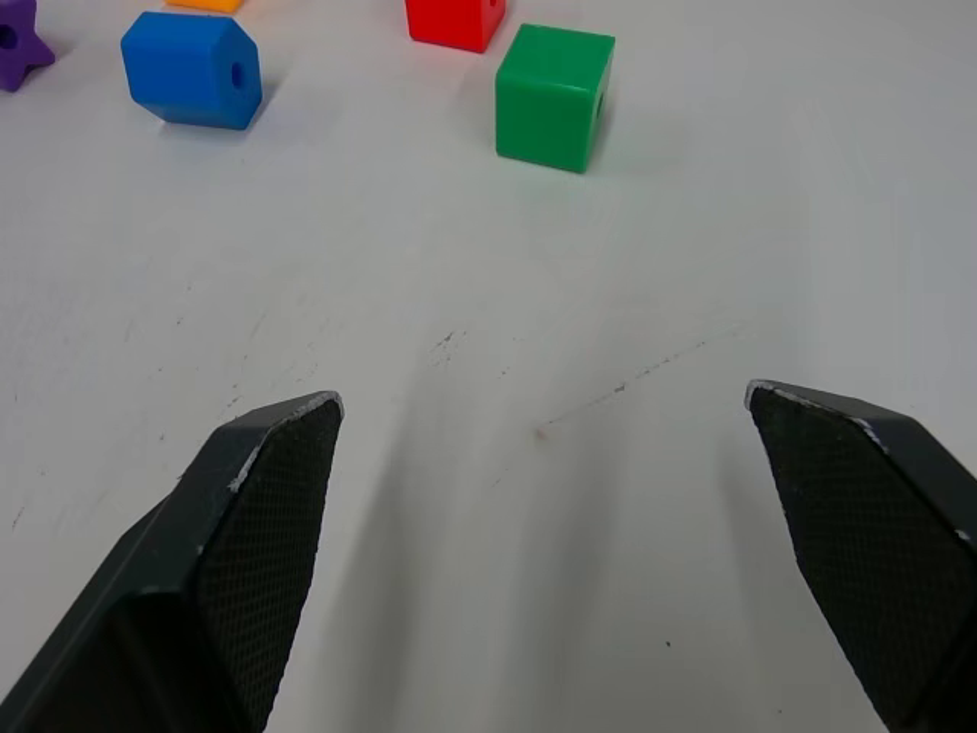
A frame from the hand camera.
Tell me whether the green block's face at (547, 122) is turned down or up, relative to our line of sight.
Down
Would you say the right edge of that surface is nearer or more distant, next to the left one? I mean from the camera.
Nearer
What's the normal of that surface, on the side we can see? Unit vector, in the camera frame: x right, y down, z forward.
x=-0.28, y=0.82, z=-0.50
